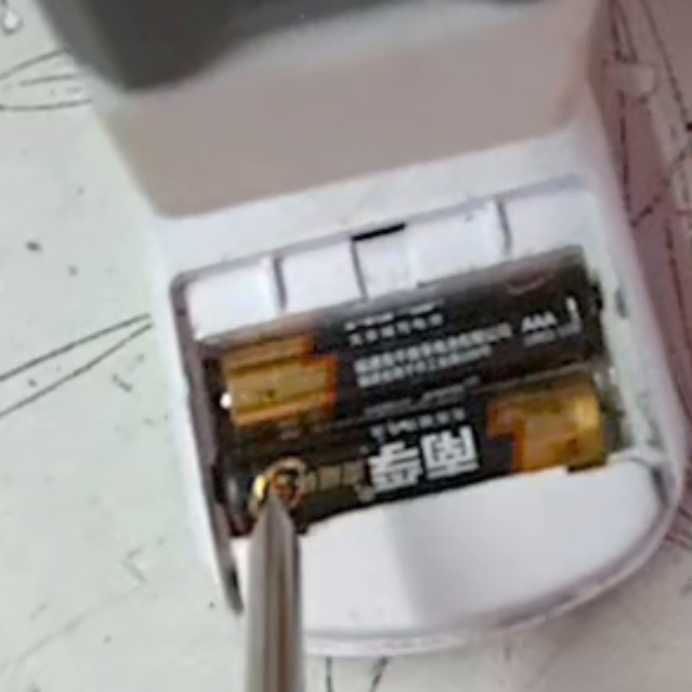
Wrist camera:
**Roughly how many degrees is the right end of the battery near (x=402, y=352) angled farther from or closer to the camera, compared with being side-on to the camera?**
2° farther

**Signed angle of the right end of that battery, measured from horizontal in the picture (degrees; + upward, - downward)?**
15

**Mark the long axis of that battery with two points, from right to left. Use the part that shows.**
(x=600, y=300) and (x=207, y=404)

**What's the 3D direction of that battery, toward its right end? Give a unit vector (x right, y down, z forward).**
(0.97, -0.24, 0.01)

